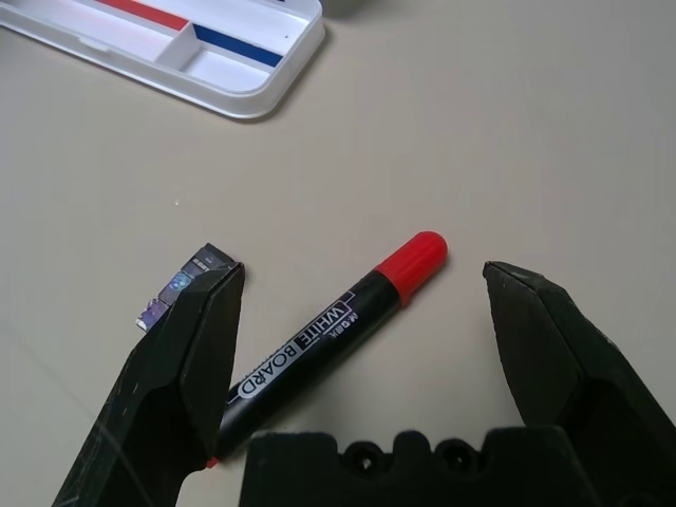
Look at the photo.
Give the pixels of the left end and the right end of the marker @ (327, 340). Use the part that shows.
(199, 451) and (442, 238)

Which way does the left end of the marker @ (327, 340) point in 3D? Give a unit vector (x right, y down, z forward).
x=-0.74, y=0.60, z=-0.30

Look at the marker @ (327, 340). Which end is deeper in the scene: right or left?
Right.

